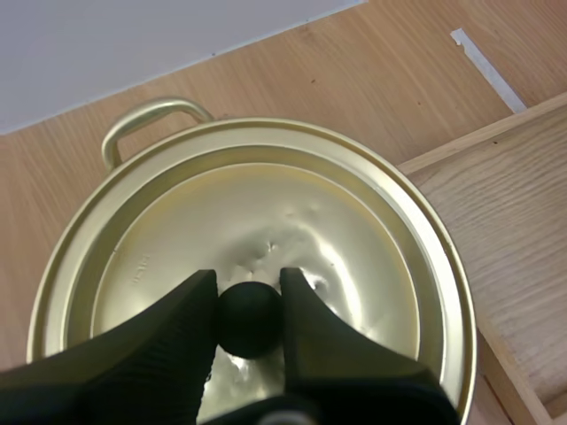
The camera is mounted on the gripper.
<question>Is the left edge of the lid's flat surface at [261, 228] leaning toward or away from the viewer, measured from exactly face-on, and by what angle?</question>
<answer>Away from the viewer by 3 degrees</answer>
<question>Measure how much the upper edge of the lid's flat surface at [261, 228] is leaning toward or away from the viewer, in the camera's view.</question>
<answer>Away from the viewer by 11 degrees</answer>
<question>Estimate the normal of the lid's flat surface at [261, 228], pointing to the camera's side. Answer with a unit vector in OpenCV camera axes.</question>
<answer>(0.00, -0.23, -0.97)</answer>
